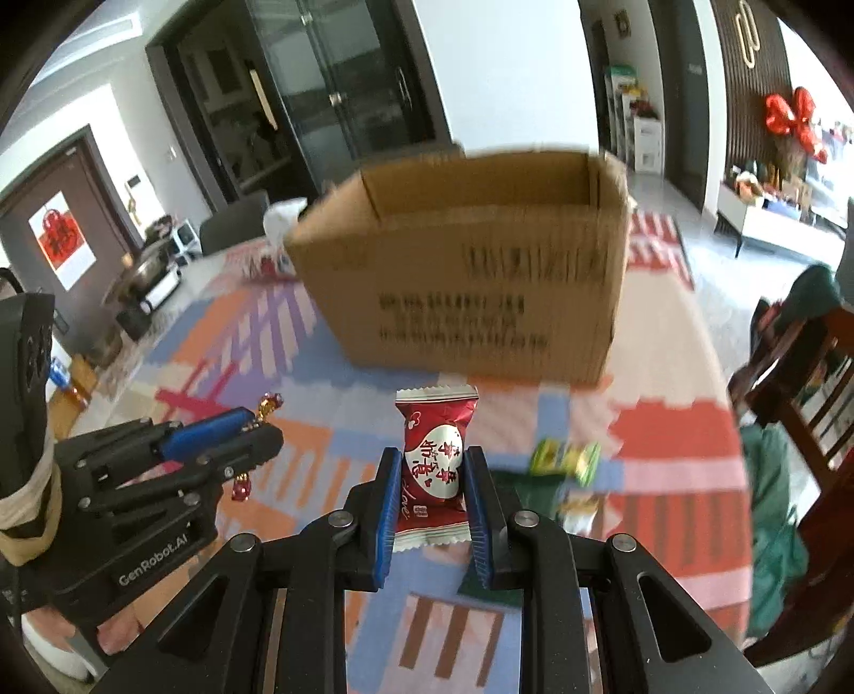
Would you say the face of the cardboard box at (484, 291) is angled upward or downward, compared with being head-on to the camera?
Down
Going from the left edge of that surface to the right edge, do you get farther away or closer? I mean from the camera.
Closer
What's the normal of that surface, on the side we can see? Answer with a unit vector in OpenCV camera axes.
(-0.28, 0.76, -0.59)
